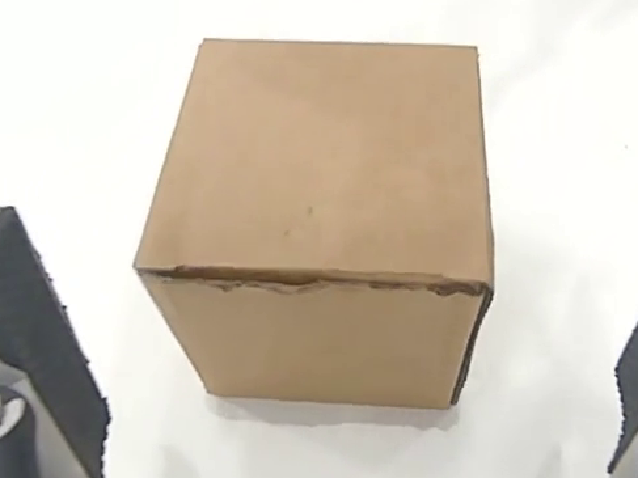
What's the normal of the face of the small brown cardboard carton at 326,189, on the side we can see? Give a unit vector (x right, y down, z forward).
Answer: x=-0.09, y=-0.54, z=-0.83
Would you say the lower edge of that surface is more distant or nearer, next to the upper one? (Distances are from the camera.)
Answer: nearer
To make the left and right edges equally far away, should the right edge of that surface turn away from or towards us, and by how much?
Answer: turn it away from us by 6 degrees
